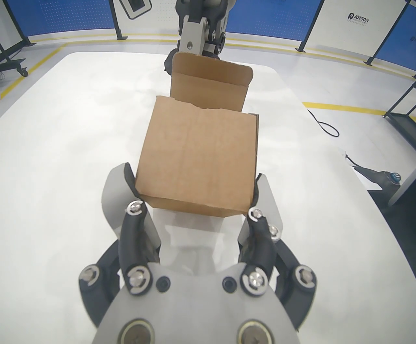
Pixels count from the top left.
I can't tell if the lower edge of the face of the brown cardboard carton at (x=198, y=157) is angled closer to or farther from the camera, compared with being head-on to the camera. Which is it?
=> Closer
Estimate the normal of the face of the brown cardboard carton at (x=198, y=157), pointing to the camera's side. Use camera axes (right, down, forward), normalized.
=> (0.11, -0.35, -0.93)
